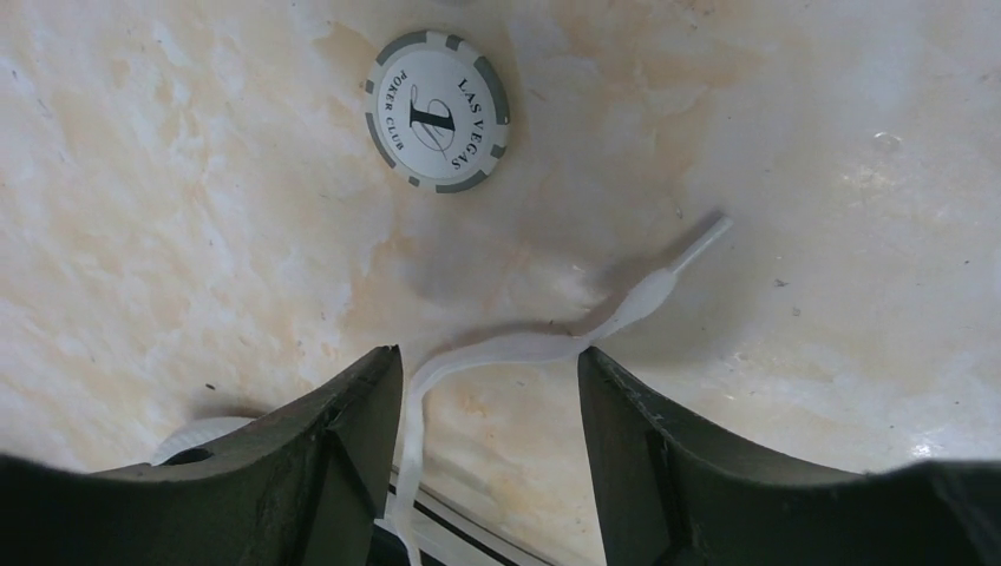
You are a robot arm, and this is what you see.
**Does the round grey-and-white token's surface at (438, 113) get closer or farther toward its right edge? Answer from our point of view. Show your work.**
Normal (right, down, forward): x=-0.37, y=0.48, z=-0.79
Result: closer

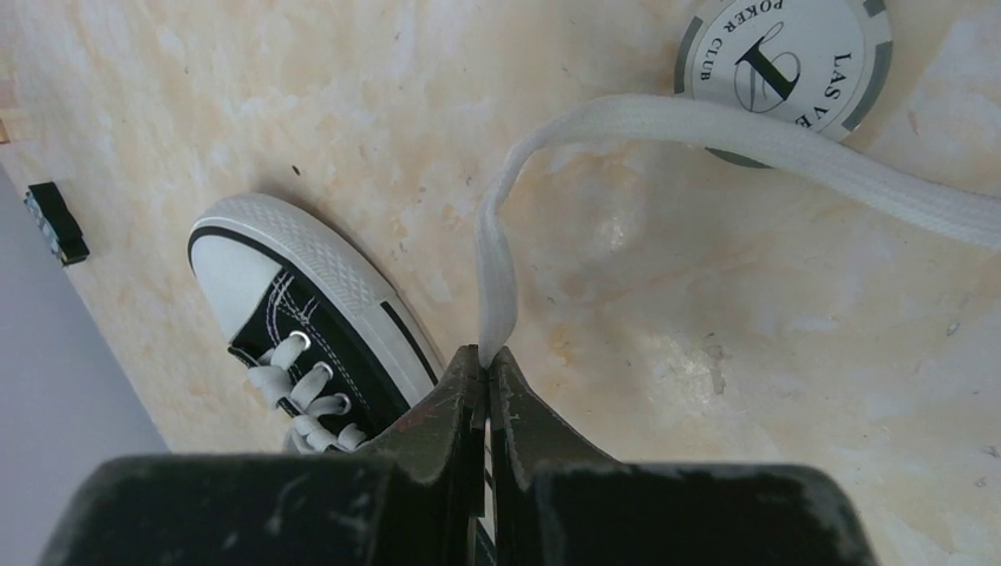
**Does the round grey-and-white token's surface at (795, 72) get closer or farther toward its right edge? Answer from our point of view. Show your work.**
Normal (right, down, forward): x=-0.61, y=0.34, z=-0.71
Result: closer

